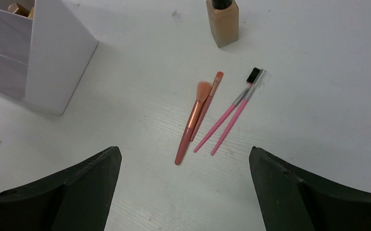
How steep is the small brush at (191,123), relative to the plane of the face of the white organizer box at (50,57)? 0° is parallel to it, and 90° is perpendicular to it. 1°
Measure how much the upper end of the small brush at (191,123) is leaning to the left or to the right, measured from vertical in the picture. To the right by 20°
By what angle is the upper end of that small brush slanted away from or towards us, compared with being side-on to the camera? Away from us by 6°
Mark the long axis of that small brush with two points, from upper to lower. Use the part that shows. (206,81) and (177,164)
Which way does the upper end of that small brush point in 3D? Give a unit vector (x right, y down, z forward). [0.34, -0.93, 0.12]
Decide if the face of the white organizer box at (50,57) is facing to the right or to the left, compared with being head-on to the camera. To the right
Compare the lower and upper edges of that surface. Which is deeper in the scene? The lower edge
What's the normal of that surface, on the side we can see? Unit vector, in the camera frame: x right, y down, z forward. [0.92, 0.32, -0.24]
